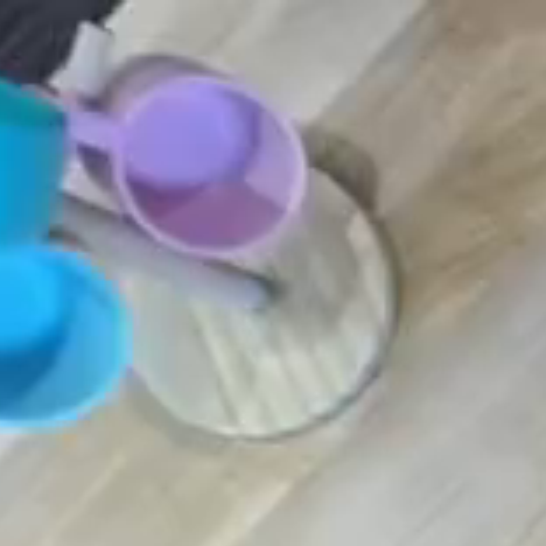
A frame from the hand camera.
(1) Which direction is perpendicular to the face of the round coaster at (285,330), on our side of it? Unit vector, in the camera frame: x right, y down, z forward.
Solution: x=-0.57, y=-0.23, z=-0.79
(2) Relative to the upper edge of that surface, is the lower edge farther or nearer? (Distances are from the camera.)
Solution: nearer
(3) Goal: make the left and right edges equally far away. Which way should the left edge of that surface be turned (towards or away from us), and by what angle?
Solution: turn it 36° towards us
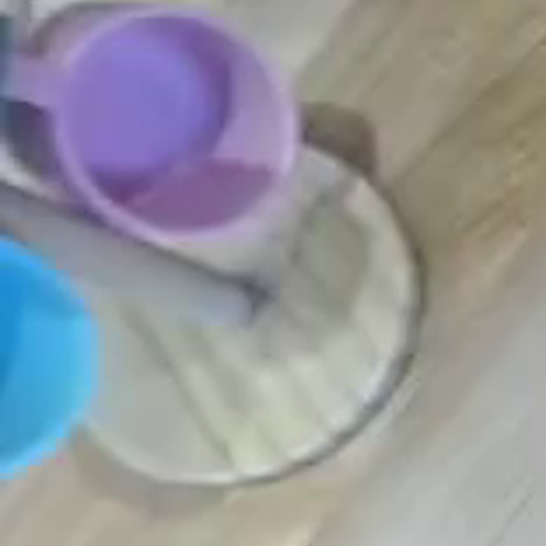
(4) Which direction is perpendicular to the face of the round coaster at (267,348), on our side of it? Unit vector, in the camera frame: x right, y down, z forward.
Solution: x=-0.54, y=-0.27, z=-0.80
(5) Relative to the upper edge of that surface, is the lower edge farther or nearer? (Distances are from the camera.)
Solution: nearer
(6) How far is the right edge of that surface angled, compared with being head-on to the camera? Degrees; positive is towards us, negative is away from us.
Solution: 34
